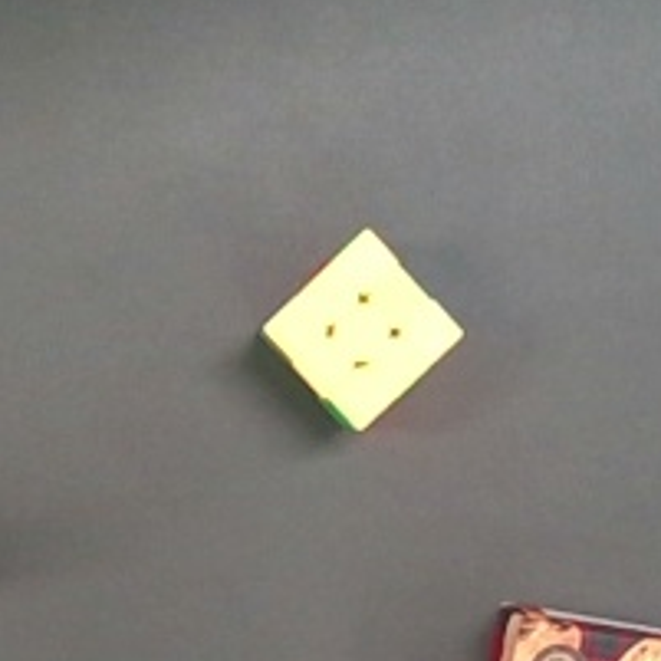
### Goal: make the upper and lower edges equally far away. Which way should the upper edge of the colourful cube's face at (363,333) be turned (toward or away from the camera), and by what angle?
0°.

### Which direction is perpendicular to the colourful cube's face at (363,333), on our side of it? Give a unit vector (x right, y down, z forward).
(-0.01, 0.00, -1.00)

